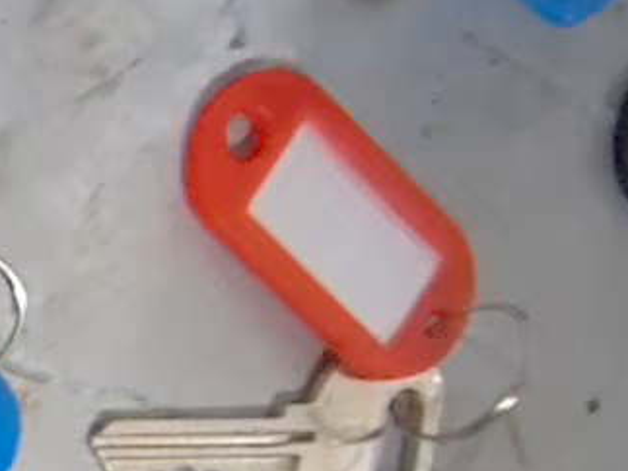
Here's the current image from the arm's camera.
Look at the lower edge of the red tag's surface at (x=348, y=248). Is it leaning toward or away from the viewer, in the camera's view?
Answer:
Toward.
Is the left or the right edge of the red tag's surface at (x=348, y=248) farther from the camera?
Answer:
Right.
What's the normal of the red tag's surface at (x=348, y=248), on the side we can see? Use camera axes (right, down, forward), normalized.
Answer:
[0.73, -0.11, -0.68]
